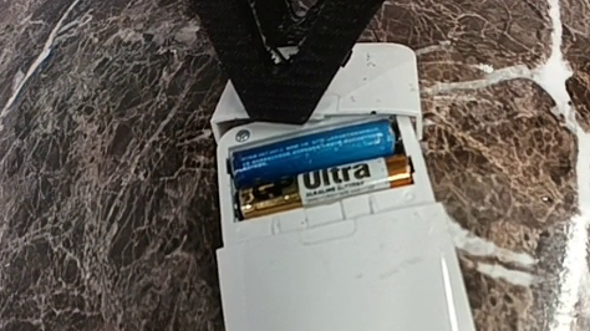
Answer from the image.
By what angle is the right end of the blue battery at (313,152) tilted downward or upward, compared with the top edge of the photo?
upward by 13 deg
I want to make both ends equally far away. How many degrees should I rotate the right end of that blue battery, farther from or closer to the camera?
turn it farther from the camera by 5 deg
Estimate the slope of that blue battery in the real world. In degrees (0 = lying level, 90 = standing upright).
1 deg
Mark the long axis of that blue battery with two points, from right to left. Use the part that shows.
(395,134) and (231,173)
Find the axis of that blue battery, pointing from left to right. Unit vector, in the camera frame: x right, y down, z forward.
x=0.96, y=-0.23, z=-0.13
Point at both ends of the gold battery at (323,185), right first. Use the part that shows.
(411,167) and (235,206)
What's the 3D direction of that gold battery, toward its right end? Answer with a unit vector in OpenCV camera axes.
x=0.97, y=-0.22, z=-0.13
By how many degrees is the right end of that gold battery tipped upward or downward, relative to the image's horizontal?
upward by 12 deg
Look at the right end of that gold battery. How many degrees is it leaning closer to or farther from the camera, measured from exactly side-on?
closer to the camera by 5 deg
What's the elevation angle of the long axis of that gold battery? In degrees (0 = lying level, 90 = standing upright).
0 deg
